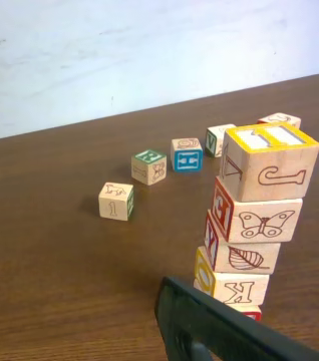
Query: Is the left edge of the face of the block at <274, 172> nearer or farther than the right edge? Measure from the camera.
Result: nearer
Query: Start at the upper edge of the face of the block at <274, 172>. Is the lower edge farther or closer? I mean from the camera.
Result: farther
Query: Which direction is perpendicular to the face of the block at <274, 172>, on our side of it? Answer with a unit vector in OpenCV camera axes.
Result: (0.20, 0.53, -0.82)
